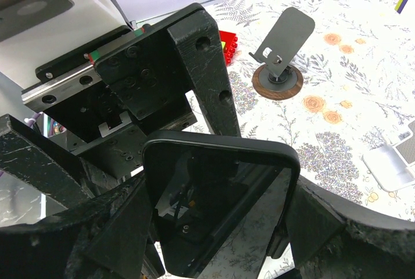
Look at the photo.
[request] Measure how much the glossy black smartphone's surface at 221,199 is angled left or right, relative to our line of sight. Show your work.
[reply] Normal (right, down, forward): [-0.13, 0.54, -0.83]
Result: 7 deg left
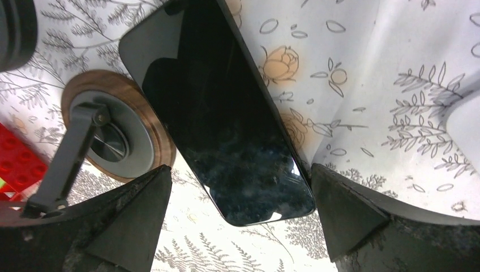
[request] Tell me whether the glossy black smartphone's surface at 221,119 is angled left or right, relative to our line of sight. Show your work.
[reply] Normal (right, down, forward): [-0.29, 0.47, -0.84]
Result: left
